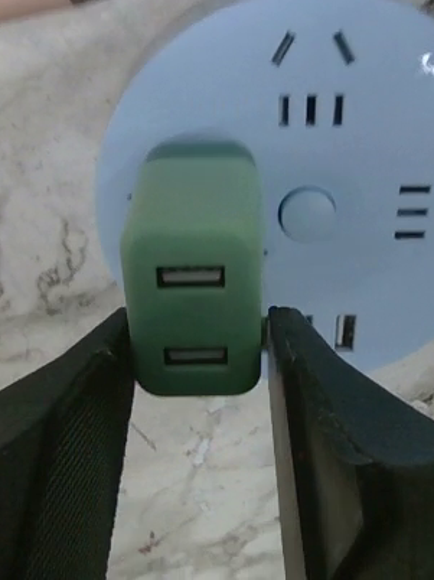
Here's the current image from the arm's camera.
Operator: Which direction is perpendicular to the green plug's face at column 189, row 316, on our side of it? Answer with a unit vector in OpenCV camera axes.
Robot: x=-0.02, y=0.50, z=-0.87
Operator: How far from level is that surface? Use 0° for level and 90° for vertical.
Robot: 2°.
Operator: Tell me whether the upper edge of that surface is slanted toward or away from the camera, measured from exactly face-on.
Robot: Toward.
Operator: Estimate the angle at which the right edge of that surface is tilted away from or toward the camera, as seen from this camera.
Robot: Toward by 4°.
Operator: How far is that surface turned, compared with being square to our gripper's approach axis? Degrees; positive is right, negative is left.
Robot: -1
